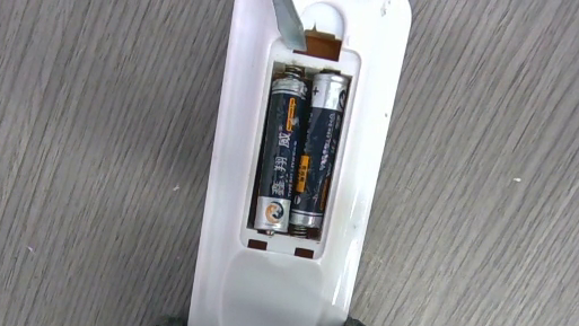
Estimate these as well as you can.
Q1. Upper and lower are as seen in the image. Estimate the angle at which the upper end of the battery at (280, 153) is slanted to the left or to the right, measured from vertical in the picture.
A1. 7° right

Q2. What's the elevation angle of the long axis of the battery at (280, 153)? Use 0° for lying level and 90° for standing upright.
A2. 2°

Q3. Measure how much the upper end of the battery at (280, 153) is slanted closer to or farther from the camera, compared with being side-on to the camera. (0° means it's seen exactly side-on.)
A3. 2° farther

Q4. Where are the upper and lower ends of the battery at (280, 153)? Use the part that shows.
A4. (291, 66) and (270, 234)

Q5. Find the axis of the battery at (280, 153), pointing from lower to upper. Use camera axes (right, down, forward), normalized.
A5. x=0.12, y=-0.99, z=0.01

